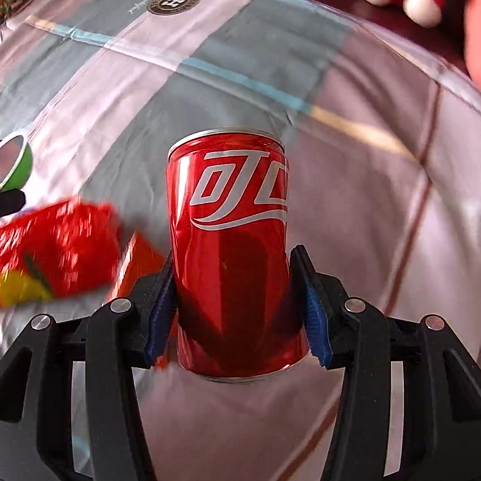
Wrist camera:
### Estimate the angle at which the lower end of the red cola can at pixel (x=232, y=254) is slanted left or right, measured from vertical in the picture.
5 degrees right

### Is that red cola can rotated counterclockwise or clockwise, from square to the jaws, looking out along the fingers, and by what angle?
6 degrees counterclockwise

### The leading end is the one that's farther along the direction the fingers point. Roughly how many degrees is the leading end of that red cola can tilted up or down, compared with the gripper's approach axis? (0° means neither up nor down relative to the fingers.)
62 degrees up

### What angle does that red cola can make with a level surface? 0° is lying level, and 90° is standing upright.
9 degrees

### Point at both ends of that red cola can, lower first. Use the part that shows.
(x=243, y=378) and (x=222, y=129)

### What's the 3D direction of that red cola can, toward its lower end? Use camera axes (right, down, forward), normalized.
x=0.09, y=1.00, z=-0.04

